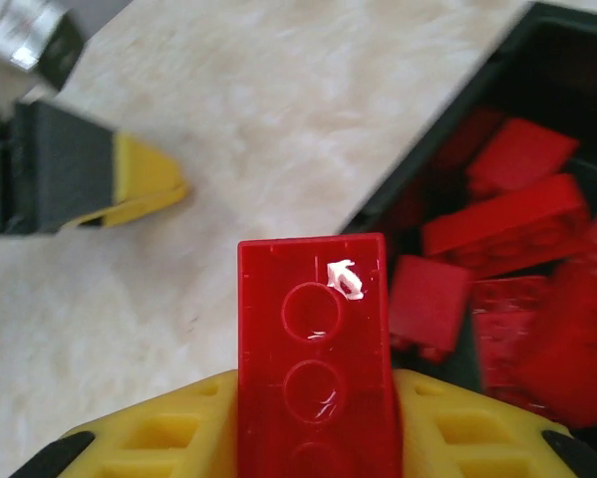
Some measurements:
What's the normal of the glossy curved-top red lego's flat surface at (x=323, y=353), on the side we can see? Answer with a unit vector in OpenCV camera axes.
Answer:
[-0.20, -0.16, -0.97]
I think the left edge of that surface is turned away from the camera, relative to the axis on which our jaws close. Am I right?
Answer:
yep
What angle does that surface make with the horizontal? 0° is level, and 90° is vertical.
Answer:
17°
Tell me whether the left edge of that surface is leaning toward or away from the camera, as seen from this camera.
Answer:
away
